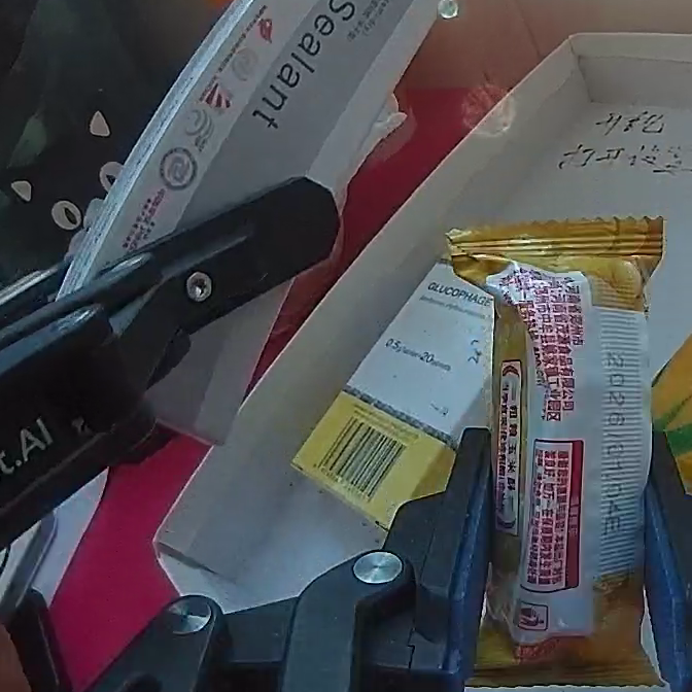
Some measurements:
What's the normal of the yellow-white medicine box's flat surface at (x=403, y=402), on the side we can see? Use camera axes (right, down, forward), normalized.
x=-0.53, y=-0.57, z=-0.62
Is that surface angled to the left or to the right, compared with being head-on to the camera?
left
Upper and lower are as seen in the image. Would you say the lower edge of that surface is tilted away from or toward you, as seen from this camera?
toward
